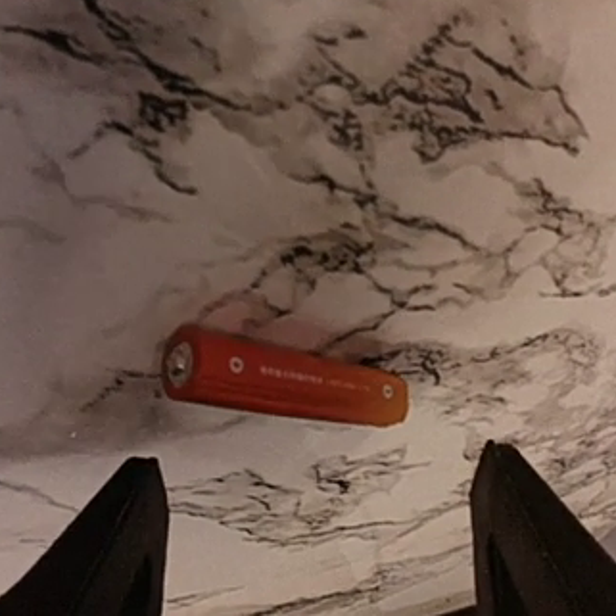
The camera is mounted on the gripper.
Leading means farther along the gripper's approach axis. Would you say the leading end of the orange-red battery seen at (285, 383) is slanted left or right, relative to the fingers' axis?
right
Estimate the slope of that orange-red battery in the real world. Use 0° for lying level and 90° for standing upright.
3°
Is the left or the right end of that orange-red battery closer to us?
left
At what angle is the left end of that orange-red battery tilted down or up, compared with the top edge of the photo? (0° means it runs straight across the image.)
11° up
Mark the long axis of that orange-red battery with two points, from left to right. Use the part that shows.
(163, 356) and (408, 405)
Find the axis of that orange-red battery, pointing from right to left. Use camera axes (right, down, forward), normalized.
[-0.75, -0.23, -0.62]
